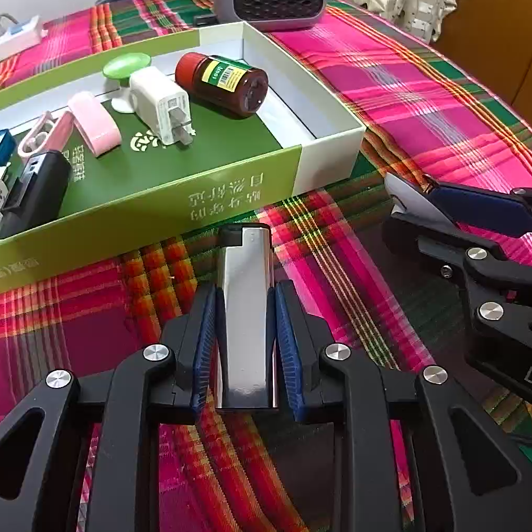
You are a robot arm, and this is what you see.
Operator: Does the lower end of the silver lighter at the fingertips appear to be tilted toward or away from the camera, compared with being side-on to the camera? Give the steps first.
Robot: Ends: lower (247, 411); upper (243, 223)
Axis, upper to lower (right, down, forward): x=0.06, y=0.86, z=-0.51
Result: Toward the camera.
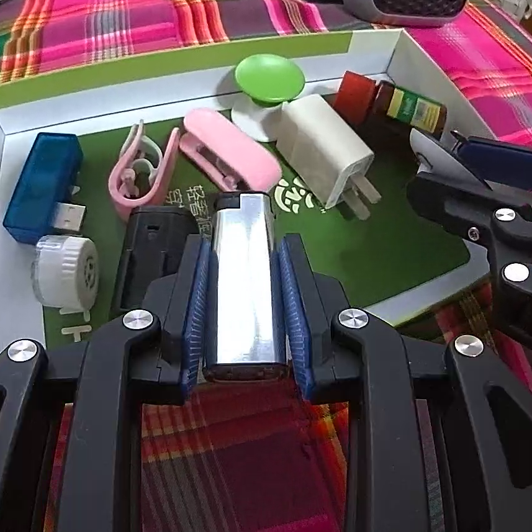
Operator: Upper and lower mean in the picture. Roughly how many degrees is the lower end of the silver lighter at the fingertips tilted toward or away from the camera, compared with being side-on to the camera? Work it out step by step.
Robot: Ends: lower (248, 380); upper (238, 193)
Axis, upper to lower (right, down, forward): x=0.08, y=0.78, z=-0.62
Result: Toward the camera by 38 degrees.
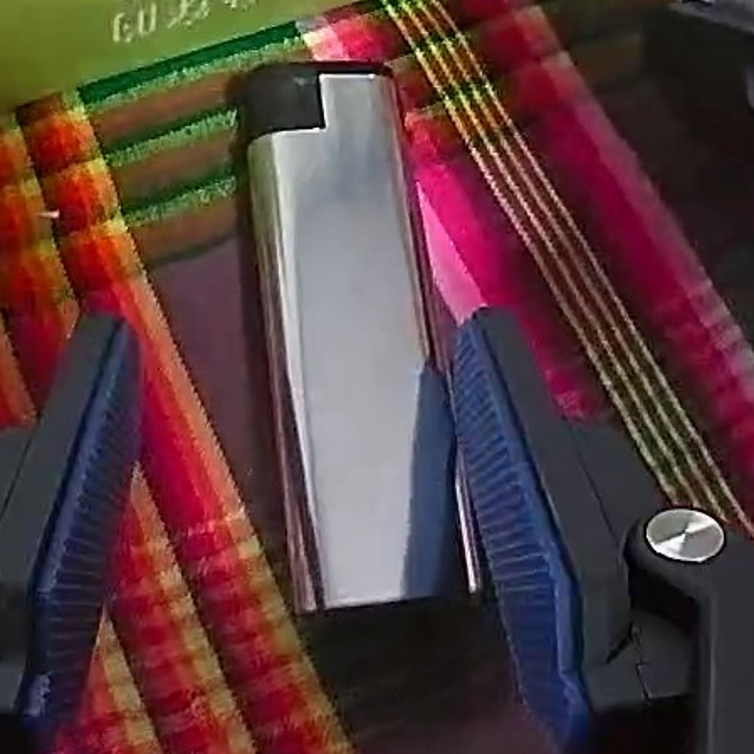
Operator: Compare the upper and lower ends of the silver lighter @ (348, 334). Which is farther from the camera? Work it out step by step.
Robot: Ends: upper (312, 58); lower (382, 608)
Axis, lower to upper (right, down, forward): x=-0.13, y=-0.95, z=0.29
Result: The upper end.
